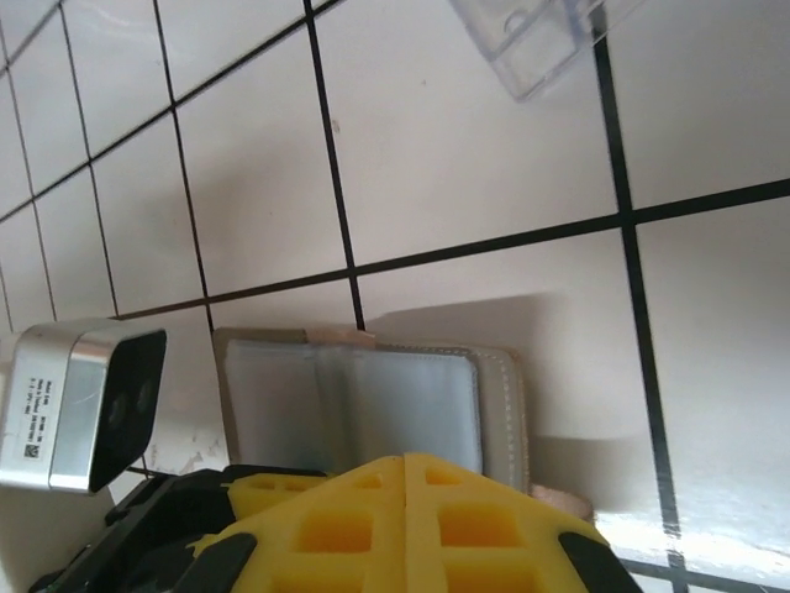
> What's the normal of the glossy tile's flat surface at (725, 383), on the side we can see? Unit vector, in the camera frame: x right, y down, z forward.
x=-0.58, y=0.11, z=-0.81
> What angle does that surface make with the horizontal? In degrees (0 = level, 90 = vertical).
0 deg
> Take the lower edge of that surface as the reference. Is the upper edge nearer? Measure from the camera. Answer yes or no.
yes
